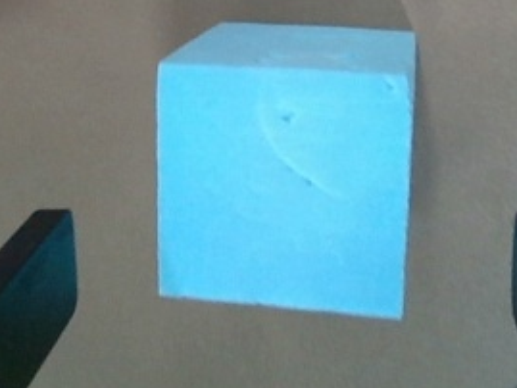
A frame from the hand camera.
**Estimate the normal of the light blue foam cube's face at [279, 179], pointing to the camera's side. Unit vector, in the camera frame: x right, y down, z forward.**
(-0.22, 0.37, -0.90)

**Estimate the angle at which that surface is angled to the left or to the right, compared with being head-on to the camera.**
12° to the left.

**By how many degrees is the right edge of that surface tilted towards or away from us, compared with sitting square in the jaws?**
6° towards us.

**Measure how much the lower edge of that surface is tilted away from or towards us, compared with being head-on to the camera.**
21° away from us.

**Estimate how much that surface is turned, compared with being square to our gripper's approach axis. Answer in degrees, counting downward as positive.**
1

